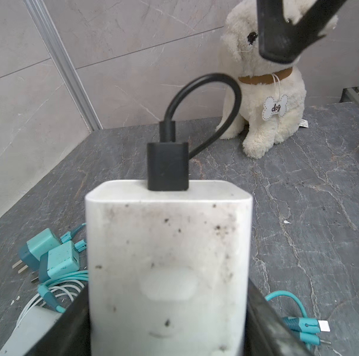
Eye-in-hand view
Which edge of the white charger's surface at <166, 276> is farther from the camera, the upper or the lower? lower
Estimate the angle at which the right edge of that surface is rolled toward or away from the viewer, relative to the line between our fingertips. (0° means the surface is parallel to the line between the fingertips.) toward by 1 degree
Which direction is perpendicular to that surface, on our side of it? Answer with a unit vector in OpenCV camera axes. [0.04, 0.10, -0.99]
